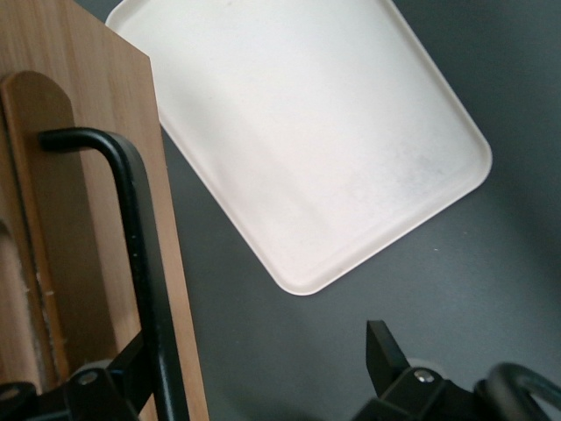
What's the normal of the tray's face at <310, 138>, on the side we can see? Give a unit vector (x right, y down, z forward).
x=-0.11, y=0.13, z=-0.99
